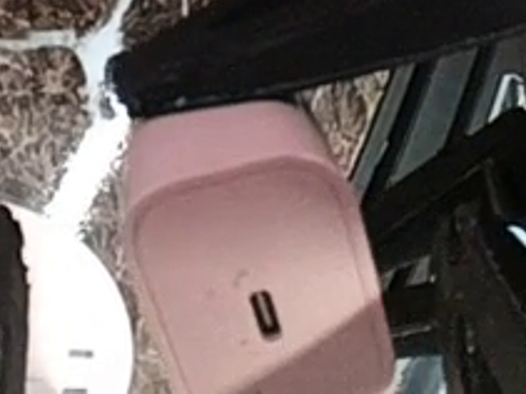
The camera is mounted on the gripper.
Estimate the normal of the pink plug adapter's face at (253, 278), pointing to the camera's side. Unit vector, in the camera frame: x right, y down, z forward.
(0.15, 0.42, -0.90)
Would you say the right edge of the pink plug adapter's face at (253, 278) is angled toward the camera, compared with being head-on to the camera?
no
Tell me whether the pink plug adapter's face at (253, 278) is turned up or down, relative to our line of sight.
down
